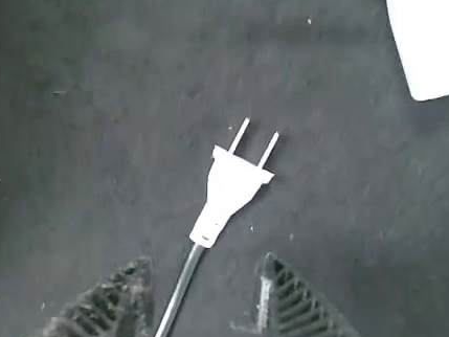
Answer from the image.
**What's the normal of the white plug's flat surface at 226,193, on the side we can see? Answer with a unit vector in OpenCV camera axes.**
(0.09, 0.06, -0.99)

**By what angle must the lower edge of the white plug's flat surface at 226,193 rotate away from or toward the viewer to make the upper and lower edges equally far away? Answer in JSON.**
{"turn": "toward", "degrees": 6}

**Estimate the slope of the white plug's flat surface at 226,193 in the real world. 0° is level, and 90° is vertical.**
0 degrees

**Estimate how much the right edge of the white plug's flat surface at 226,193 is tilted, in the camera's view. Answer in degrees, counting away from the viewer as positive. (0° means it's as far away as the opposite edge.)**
5

